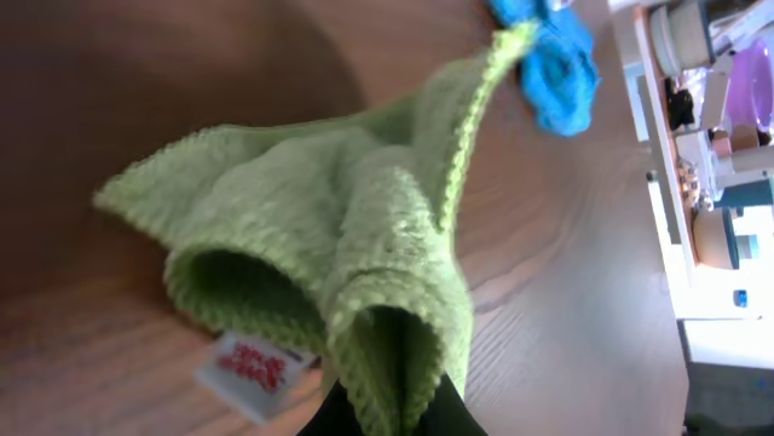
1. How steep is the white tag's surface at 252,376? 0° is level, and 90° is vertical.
1°
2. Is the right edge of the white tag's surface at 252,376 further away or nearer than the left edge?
Further away
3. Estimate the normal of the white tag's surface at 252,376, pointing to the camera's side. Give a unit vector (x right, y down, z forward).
[0.71, -0.11, -0.70]
